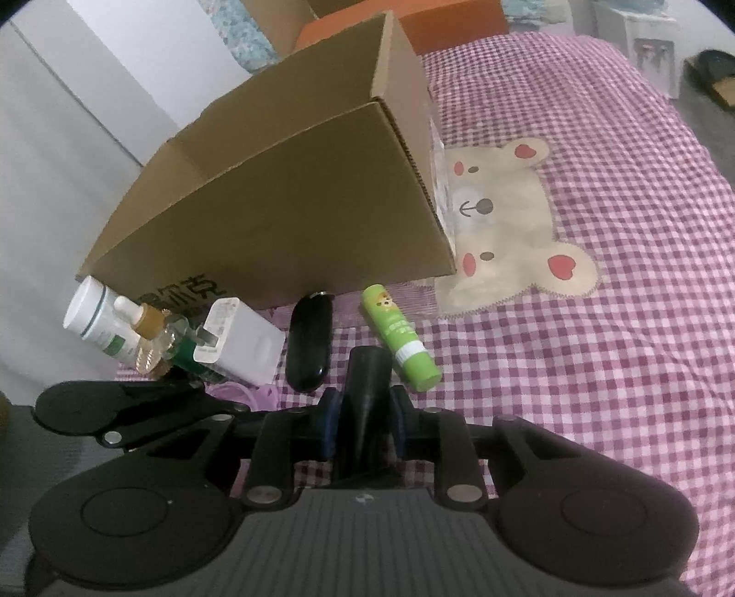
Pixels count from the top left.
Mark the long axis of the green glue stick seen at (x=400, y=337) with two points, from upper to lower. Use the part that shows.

(x=368, y=287) and (x=431, y=388)

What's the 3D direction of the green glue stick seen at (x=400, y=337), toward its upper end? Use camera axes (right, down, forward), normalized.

[-0.40, -0.66, 0.64]

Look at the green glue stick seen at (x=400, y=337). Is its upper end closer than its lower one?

nope

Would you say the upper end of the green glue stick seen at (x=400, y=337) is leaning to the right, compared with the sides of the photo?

nope

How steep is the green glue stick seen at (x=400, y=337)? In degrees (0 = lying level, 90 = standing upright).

2 degrees

